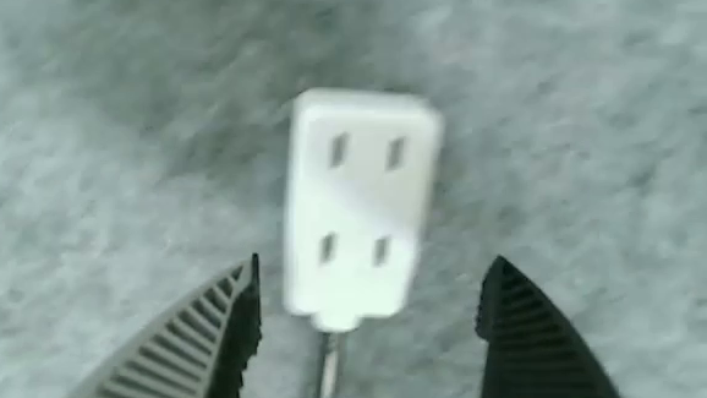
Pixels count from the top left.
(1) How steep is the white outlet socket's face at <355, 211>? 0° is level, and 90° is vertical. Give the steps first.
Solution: Normal (right, down, forward): [0.08, 0.41, -0.91]
Up: [0.06, 0.38, -0.92]
Result: 2°
